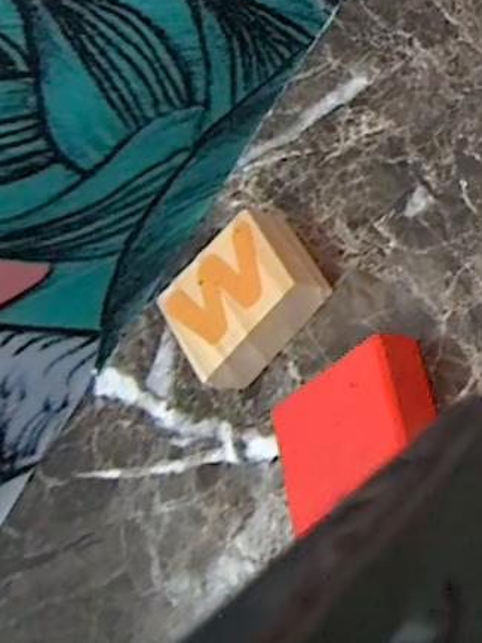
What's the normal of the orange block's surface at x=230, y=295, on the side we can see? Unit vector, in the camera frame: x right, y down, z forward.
x=-0.66, y=-0.19, z=-0.72
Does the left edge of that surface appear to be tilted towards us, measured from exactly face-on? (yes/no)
no
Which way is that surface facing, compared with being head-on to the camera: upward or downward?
up
